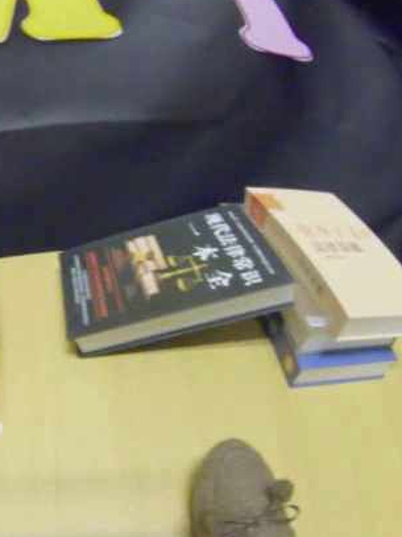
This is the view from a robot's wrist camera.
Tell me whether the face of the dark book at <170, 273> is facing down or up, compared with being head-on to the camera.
up

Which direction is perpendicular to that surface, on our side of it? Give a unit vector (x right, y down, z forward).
x=-0.16, y=-0.70, z=-0.69

